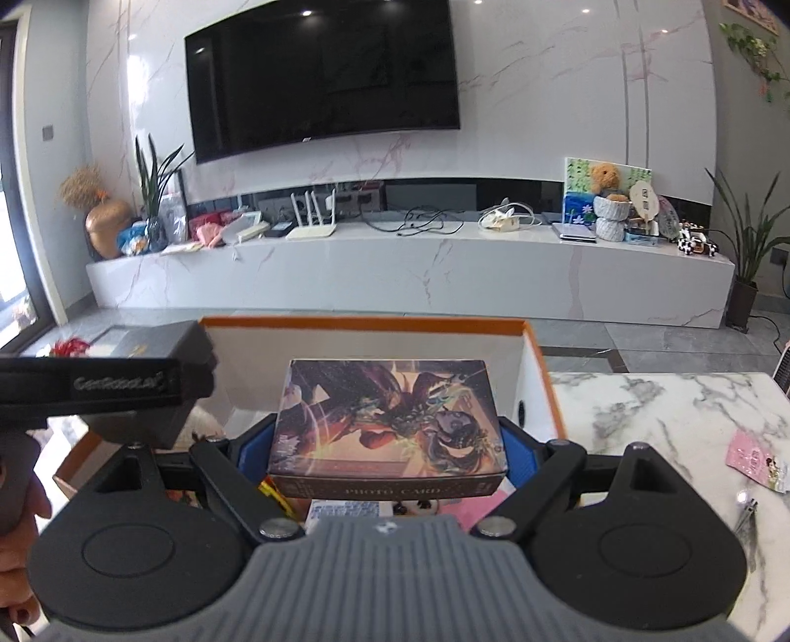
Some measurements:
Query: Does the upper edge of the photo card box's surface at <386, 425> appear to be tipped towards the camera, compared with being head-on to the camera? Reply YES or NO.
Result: NO
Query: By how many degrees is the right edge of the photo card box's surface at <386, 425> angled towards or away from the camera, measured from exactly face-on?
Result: away by 1°
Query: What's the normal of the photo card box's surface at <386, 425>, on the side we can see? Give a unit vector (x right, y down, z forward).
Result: [0.03, -0.73, -0.69]
